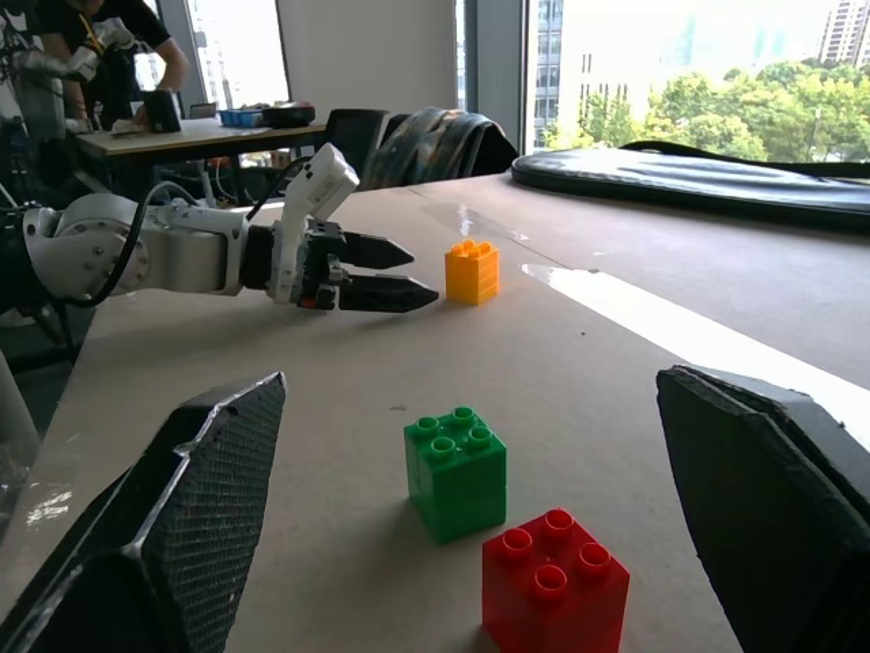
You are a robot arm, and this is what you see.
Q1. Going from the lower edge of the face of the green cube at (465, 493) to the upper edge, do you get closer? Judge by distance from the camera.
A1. Yes

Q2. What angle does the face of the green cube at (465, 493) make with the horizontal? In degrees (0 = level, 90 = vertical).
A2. 86°

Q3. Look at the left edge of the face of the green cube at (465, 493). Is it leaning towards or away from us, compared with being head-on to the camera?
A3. Towards

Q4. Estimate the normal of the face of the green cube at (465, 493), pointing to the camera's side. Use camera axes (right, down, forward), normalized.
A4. (0.40, 0.32, -0.86)

